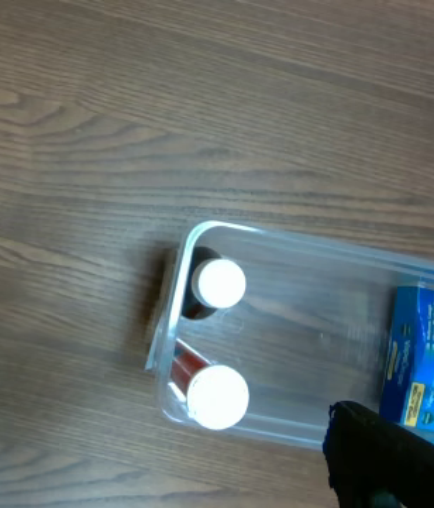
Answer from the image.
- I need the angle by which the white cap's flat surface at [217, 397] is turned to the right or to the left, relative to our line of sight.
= right by 17°
